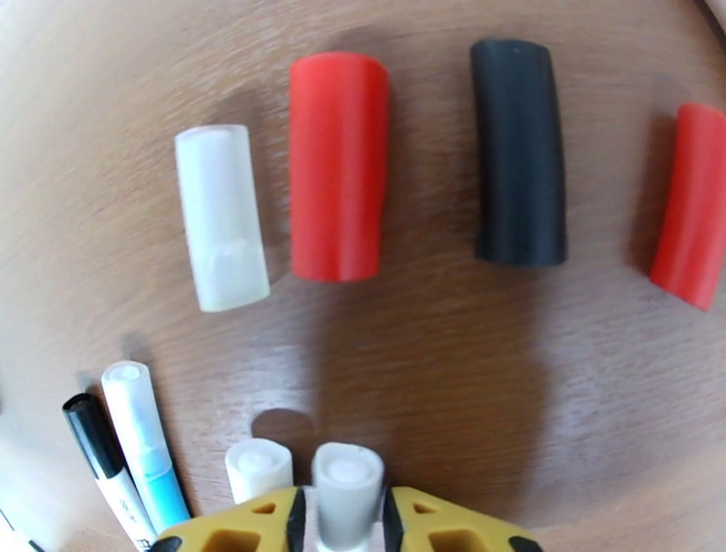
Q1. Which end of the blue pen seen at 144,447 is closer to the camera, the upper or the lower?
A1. the upper end

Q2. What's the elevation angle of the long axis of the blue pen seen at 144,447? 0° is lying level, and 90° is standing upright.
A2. 4 deg

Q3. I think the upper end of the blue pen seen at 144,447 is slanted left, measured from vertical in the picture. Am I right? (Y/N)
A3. Y

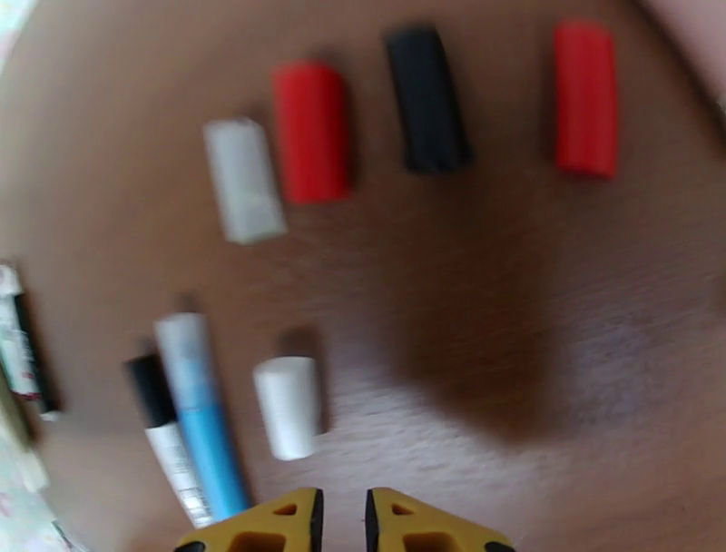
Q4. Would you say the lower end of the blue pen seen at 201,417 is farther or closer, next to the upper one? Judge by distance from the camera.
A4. farther

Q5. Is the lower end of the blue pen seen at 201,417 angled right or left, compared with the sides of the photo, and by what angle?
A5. right by 17 deg

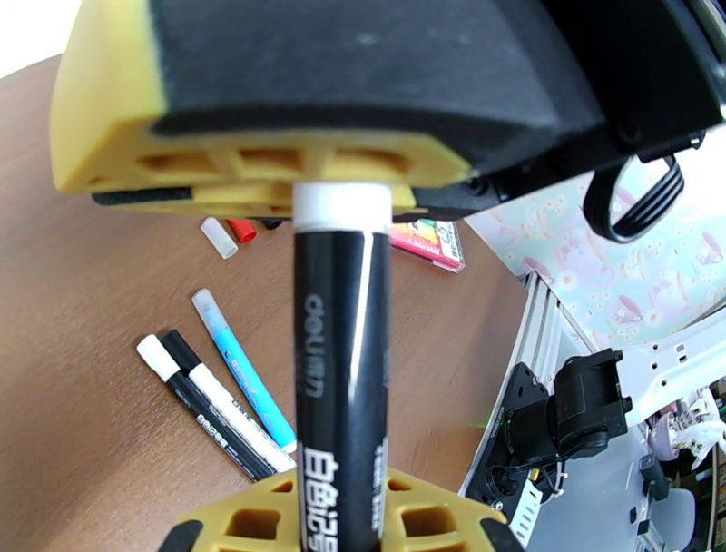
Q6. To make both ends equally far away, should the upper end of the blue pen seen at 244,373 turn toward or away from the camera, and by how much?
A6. turn it toward the camera by 10 deg

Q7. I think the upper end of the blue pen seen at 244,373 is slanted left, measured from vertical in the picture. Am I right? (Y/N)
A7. Y

